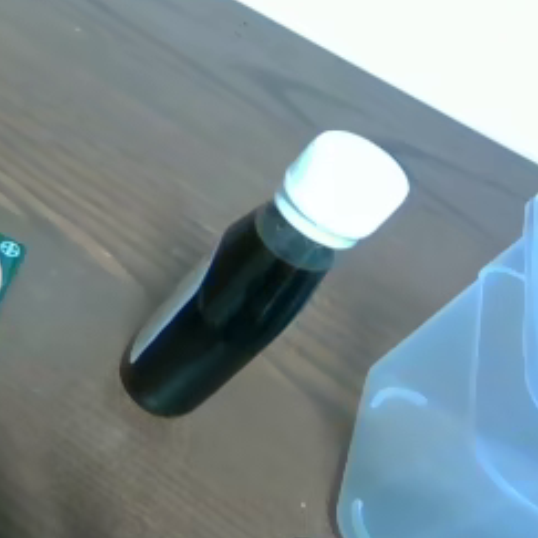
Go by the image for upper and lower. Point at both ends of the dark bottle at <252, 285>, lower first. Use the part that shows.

<136, 400> and <384, 152>

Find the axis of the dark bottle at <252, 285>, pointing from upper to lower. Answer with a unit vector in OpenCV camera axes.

x=-0.59, y=0.65, z=0.47

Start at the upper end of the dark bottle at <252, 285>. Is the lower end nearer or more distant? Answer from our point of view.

More distant.

